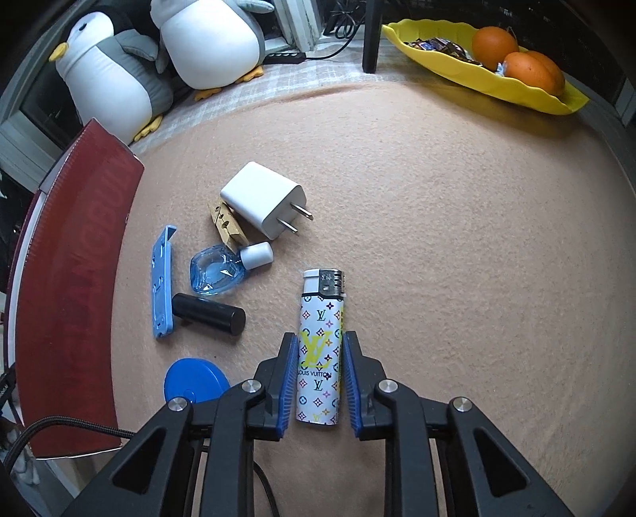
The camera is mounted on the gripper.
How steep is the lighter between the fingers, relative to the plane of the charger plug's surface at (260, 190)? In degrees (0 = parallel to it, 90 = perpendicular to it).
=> 2 deg
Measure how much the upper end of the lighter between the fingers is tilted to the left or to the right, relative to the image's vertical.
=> To the right by 2 deg
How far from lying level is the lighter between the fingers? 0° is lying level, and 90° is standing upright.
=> 2 deg
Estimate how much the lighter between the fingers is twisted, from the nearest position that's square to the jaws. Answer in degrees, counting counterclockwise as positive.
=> -2
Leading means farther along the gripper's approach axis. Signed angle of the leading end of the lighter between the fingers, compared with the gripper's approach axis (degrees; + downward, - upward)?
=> -59
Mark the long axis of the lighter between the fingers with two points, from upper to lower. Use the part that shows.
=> (323, 269) and (317, 424)
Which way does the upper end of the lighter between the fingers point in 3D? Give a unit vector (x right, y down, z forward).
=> [0.04, -0.94, 0.34]
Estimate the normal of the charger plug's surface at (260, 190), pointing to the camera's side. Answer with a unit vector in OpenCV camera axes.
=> [-0.17, -0.37, -0.91]
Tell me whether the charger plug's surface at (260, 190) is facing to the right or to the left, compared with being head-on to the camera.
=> To the left
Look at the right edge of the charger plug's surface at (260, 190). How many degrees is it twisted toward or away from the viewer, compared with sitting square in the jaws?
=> Toward the viewer by 10 deg
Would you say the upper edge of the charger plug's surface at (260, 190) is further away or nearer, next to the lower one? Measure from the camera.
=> Further away
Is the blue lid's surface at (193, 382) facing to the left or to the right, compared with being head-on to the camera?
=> To the left
